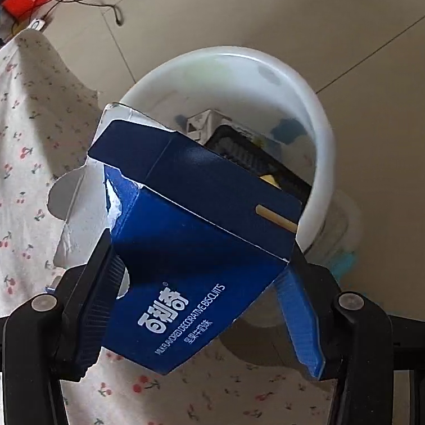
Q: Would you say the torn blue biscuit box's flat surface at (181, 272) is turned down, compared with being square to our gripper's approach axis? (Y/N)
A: Y
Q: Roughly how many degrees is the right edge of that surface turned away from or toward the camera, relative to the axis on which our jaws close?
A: toward the camera by 9°
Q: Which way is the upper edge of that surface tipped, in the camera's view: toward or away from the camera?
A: toward the camera
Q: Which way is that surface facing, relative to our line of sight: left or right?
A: left
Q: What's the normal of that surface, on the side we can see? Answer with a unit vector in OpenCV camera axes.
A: x=-0.11, y=0.55, z=-0.83
